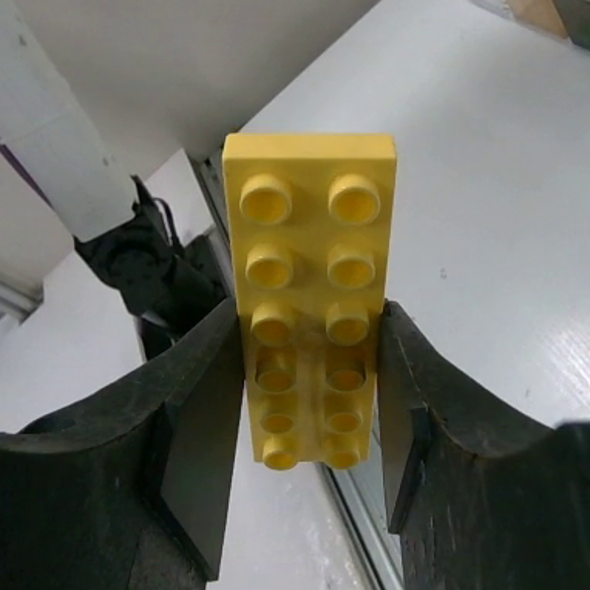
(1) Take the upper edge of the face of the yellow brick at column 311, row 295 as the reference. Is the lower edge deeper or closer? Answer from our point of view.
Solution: Deeper.
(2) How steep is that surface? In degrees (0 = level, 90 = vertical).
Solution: 78 degrees.
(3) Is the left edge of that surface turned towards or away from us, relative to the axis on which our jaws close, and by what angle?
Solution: Towards us by 2 degrees.
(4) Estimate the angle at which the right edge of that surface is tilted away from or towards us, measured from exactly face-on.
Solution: Towards us by 1 degree.
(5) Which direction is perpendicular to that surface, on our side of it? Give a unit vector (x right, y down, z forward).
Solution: [-0.03, 0.64, -0.77]
